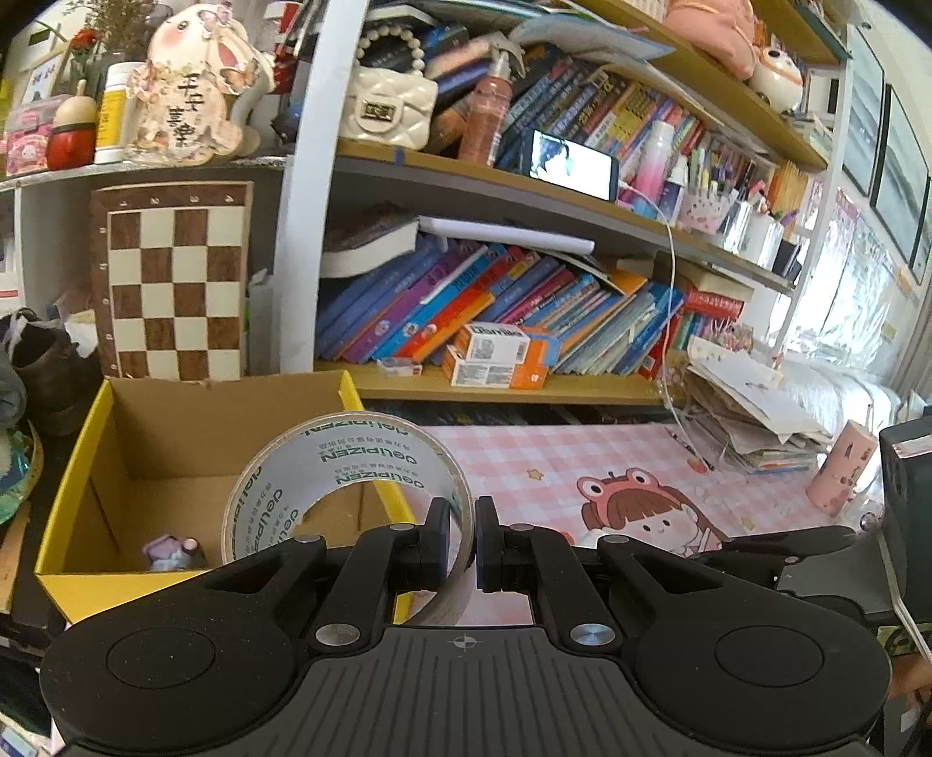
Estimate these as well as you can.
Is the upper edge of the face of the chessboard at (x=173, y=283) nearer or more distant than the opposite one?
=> nearer
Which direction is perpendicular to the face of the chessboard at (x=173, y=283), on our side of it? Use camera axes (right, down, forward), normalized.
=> (0.34, 0.47, -0.81)
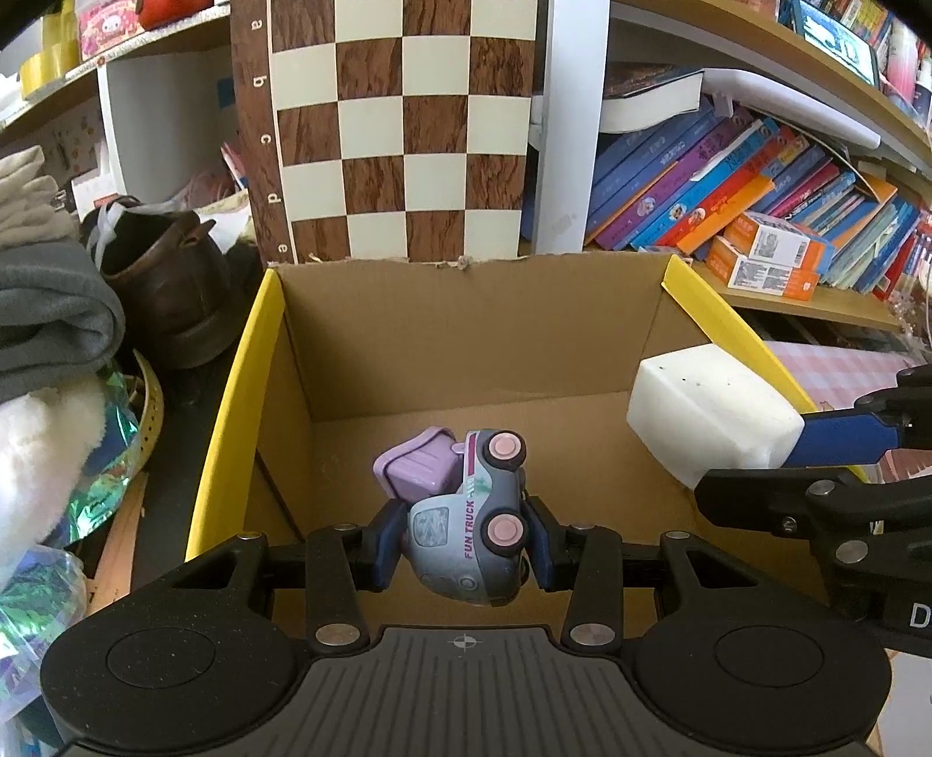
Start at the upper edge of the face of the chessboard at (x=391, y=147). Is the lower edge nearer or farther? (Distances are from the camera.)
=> farther
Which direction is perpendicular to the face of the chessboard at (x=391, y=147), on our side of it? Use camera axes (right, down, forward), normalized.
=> (0.09, 0.65, -0.75)
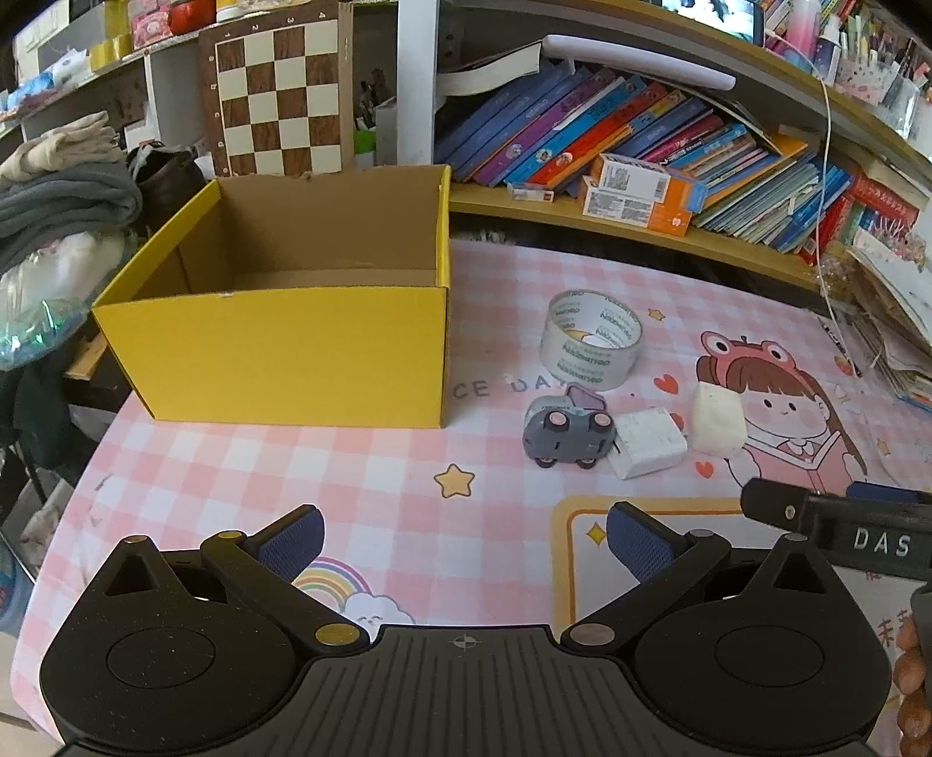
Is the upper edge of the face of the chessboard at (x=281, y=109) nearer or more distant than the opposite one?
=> nearer
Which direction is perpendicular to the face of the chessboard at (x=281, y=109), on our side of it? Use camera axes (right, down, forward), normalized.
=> (-0.05, 0.70, -0.71)
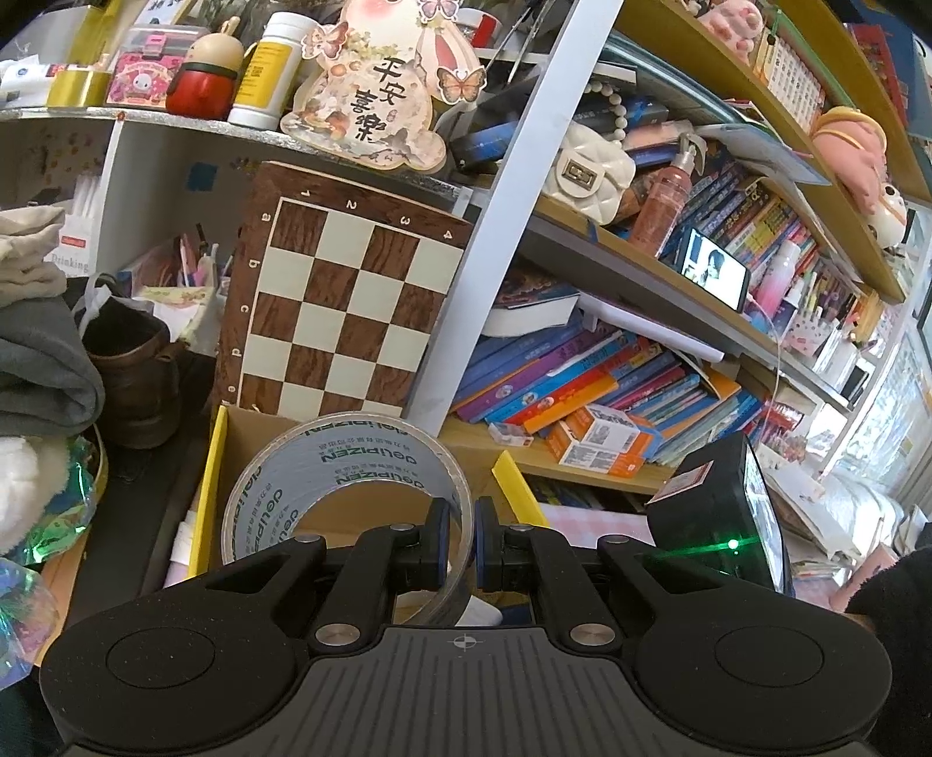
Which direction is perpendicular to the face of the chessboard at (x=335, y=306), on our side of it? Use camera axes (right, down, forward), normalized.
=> (0.23, 0.47, -0.85)
